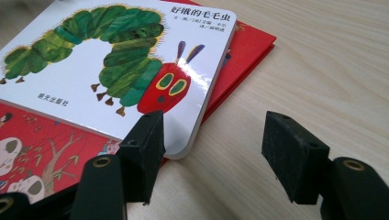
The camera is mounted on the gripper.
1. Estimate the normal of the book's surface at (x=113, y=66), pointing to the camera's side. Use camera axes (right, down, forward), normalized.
[-0.10, -0.49, -0.86]
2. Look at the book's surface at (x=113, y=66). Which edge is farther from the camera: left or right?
The left edge
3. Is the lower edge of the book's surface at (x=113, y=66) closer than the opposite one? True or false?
True
